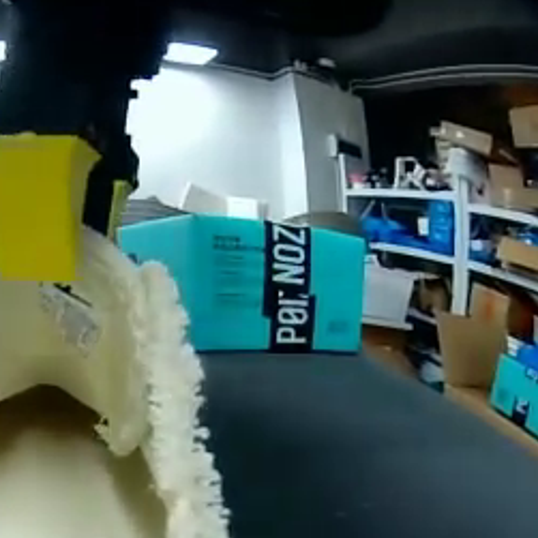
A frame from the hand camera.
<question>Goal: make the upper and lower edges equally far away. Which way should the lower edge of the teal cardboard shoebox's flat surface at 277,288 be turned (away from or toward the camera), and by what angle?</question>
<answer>turn it 9° toward the camera</answer>
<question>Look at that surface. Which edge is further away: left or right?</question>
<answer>the right edge</answer>
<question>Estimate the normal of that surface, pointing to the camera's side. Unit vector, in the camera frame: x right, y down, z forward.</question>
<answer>(0.50, 0.09, -0.86)</answer>
